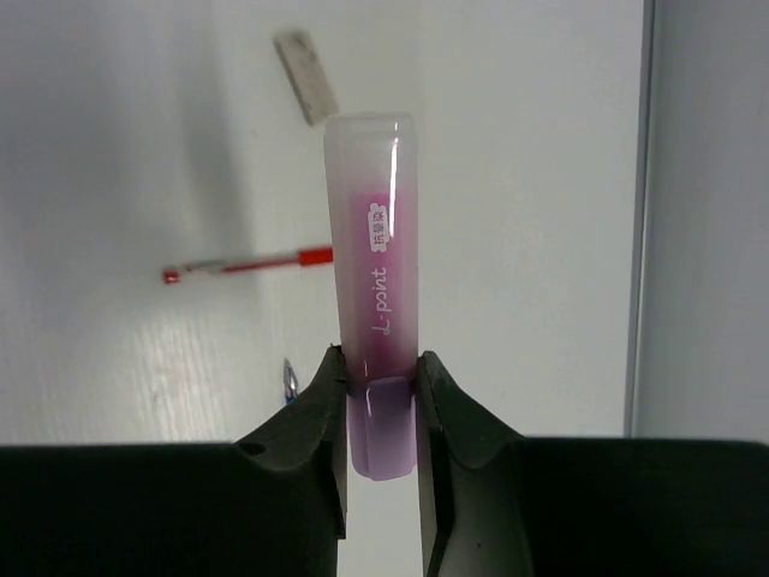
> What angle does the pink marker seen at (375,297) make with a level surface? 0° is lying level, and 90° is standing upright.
9°
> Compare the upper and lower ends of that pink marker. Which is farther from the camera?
lower
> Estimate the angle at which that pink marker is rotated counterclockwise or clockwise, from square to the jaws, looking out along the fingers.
1° counterclockwise
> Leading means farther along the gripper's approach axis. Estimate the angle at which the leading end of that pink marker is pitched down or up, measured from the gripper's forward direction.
62° up
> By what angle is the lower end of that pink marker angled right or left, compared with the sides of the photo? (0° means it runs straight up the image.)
2° right
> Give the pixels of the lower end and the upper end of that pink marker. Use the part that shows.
(383,480) and (368,114)
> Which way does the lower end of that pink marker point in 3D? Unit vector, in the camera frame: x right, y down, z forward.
(0.03, 0.94, 0.34)
